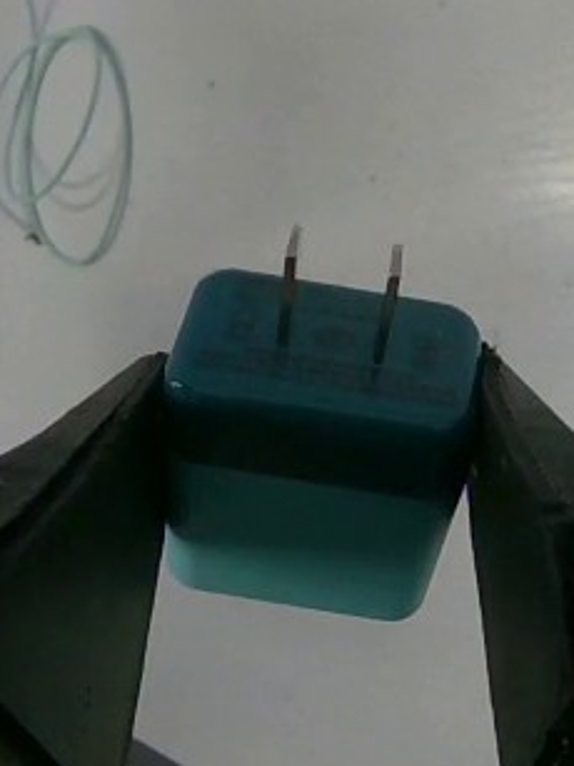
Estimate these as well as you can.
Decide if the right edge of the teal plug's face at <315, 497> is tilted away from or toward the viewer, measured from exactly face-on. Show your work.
Normal (right, down, forward): (-0.12, 0.71, -0.69)
Result: toward
